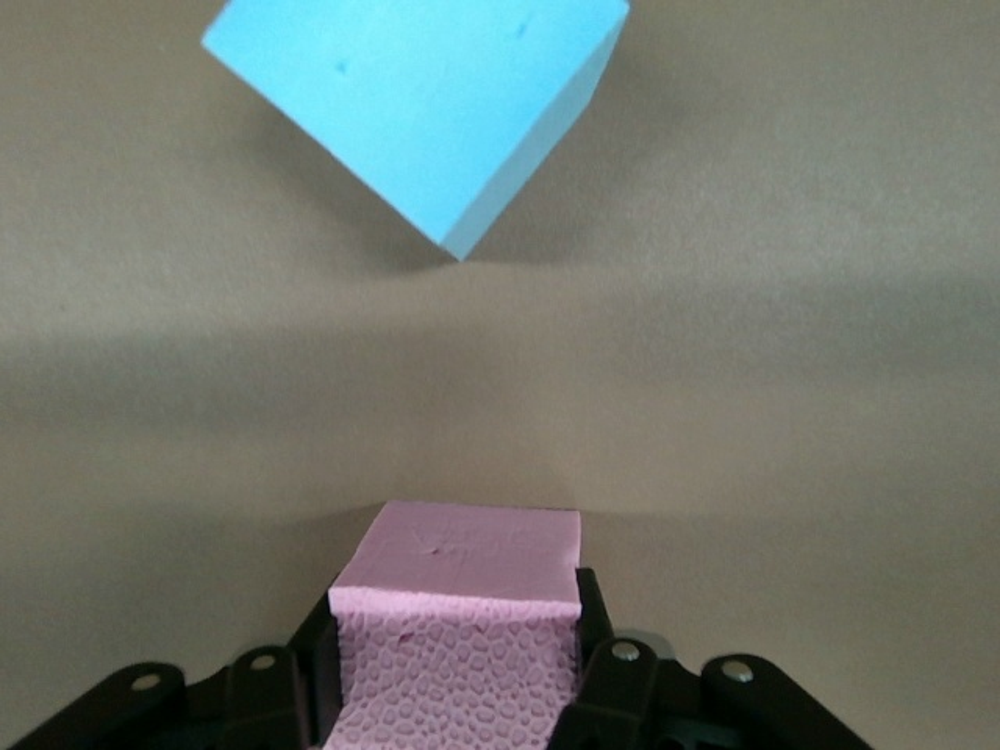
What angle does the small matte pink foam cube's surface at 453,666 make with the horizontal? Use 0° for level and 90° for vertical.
5°

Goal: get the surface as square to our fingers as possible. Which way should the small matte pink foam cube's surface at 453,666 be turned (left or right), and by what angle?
Turn it 4° right

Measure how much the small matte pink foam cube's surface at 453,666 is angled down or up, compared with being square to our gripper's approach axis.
4° up

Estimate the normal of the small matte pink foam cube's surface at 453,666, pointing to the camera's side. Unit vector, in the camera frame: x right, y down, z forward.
x=-0.06, y=0.05, z=-1.00

